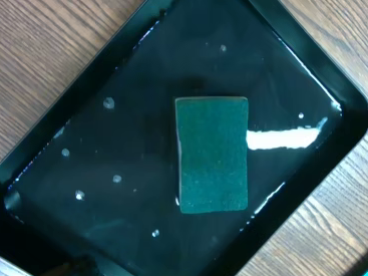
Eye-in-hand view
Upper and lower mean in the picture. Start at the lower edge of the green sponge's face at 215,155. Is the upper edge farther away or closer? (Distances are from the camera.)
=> closer
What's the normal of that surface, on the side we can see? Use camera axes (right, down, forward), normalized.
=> [0.01, 0.16, -0.99]
